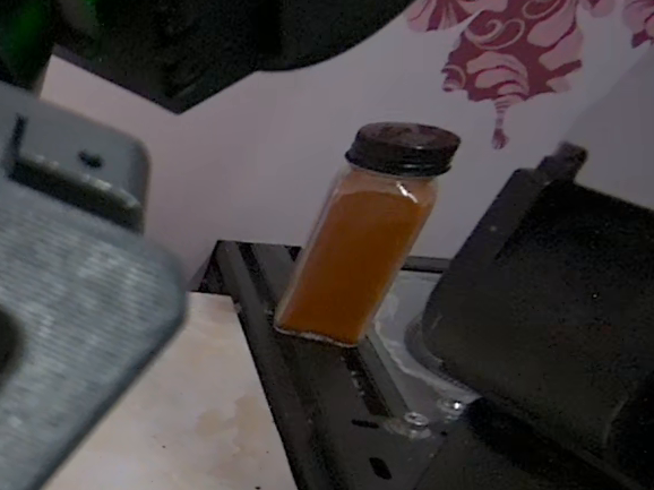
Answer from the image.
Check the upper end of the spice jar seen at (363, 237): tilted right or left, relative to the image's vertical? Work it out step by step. Ends: upper (413, 123); lower (317, 339)
Result: right
